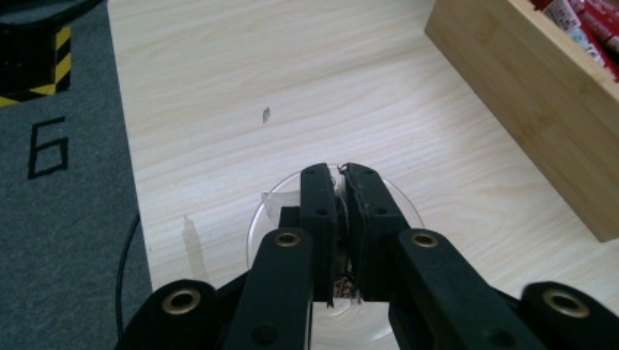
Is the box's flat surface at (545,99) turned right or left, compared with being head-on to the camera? left
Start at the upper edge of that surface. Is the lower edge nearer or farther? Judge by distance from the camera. farther
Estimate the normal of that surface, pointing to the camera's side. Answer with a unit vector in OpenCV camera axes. x=-0.93, y=0.33, z=-0.19
